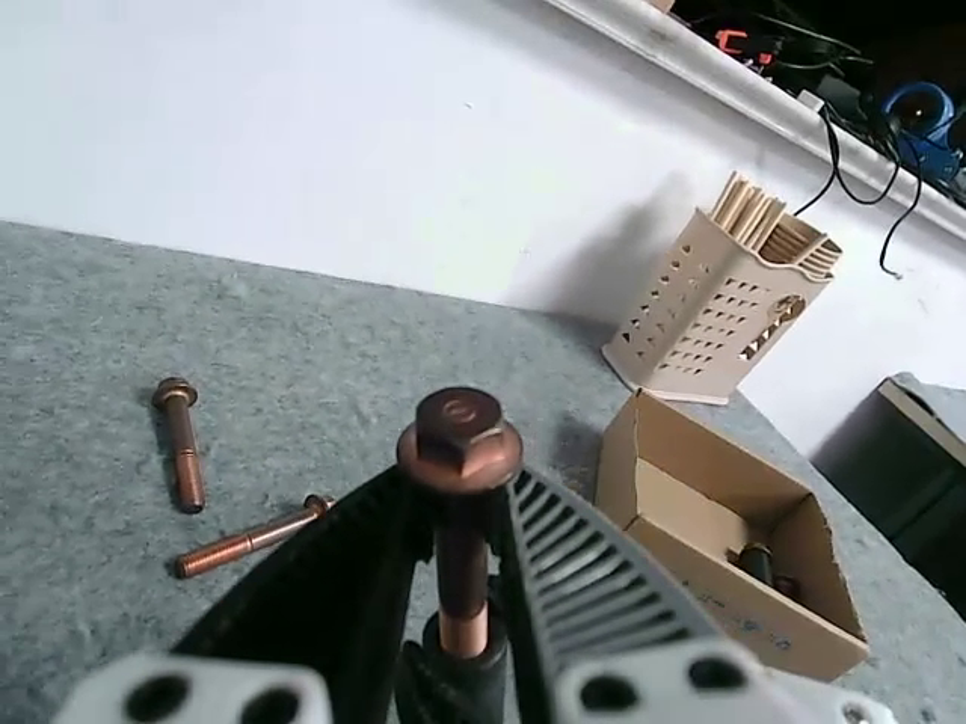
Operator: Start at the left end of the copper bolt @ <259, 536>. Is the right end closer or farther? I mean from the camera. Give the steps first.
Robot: Ends: right <335, 502>; left <175, 573>
Axis, left to right (right, down, forward): x=0.60, y=-0.18, z=0.78
Result: farther
